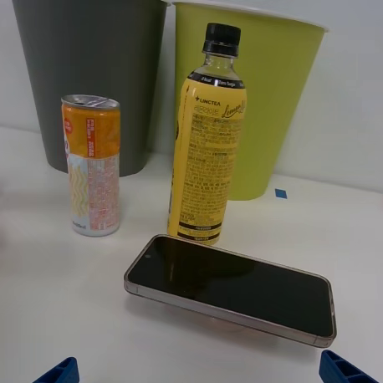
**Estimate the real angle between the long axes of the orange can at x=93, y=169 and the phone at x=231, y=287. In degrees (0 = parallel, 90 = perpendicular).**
90°.

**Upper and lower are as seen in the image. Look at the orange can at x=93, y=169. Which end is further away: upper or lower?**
The lower end.

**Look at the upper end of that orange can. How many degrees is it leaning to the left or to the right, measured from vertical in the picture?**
To the left by 1°.

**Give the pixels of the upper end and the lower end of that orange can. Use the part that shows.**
x=91, y=95 and x=95, y=236

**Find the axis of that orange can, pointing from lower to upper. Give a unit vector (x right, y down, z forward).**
(0.14, -0.92, -0.37)

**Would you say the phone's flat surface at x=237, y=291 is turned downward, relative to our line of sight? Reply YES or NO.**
NO

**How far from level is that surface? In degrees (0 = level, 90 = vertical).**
1°.

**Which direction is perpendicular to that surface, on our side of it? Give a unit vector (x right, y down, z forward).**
(0.13, -0.91, -0.39)

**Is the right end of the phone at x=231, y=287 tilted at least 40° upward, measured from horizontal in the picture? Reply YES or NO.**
NO

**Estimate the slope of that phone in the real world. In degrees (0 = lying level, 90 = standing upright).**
0°.

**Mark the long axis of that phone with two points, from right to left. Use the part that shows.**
x=339, y=321 and x=130, y=256

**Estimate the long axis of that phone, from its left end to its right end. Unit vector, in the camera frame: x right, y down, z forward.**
(0.94, 0.24, -0.24)

